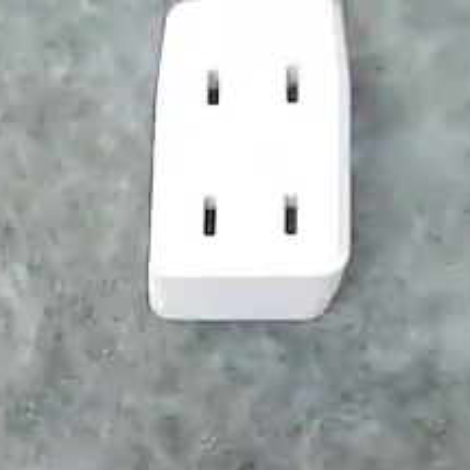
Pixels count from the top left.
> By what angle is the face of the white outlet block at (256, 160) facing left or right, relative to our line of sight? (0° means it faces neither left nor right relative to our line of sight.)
3 degrees right
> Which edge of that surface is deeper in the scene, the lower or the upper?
the upper edge
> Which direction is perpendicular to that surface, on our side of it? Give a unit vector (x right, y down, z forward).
[0.04, -0.43, -0.90]
